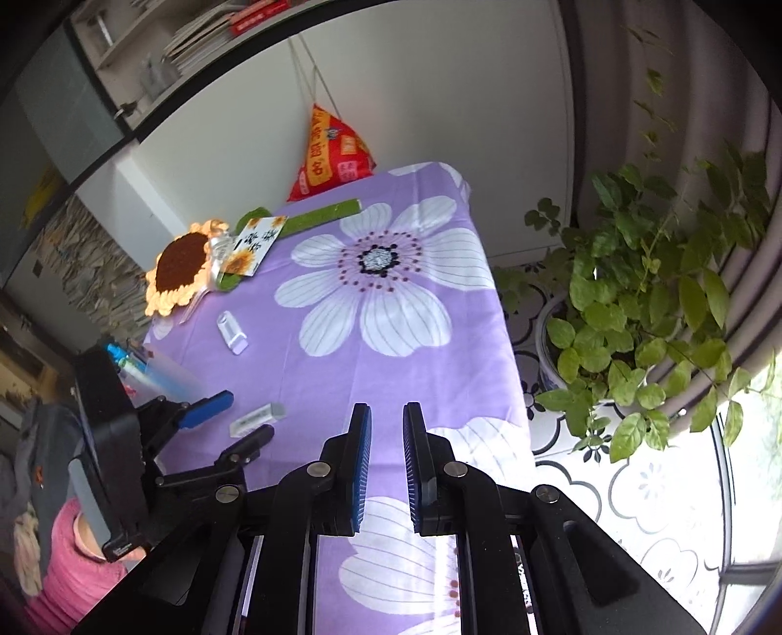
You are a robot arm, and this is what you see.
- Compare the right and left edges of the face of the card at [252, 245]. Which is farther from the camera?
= left
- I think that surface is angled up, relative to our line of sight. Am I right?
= yes
